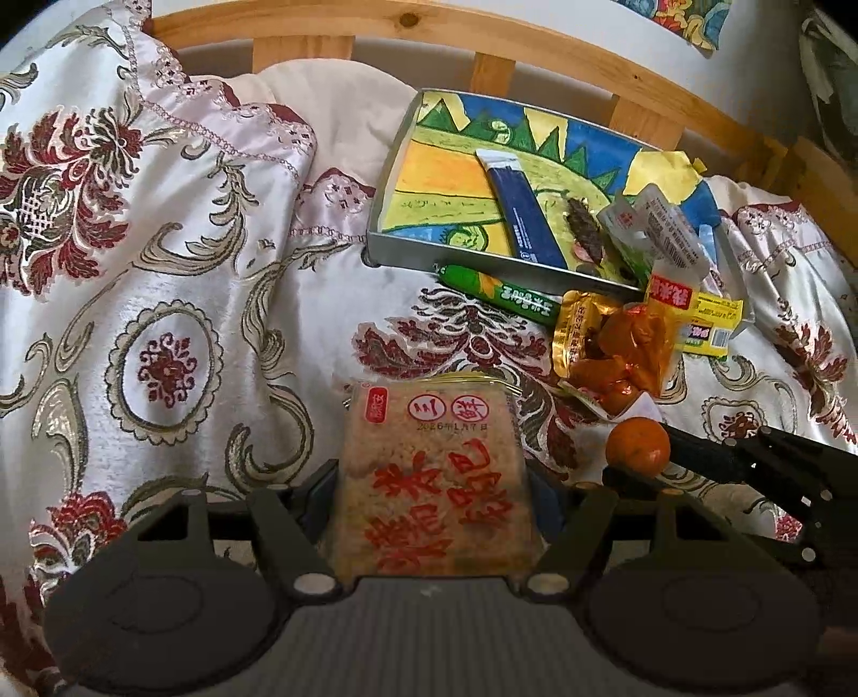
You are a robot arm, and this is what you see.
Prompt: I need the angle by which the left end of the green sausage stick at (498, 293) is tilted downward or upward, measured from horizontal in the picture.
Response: 21 deg up

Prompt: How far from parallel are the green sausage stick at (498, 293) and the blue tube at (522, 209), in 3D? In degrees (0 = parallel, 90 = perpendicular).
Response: 59 deg

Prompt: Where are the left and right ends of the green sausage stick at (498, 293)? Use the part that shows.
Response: (438, 270) and (558, 317)

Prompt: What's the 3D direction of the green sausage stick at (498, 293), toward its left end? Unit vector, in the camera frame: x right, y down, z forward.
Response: [-0.93, -0.36, 0.11]

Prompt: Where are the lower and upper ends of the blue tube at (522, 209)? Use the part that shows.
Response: (551, 277) and (490, 143)

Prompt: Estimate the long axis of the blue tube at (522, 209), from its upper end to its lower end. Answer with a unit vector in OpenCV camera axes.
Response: [0.17, 0.88, -0.44]

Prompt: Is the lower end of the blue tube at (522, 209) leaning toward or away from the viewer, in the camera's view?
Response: toward

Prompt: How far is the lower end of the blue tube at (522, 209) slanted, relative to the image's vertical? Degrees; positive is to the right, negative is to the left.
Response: 24

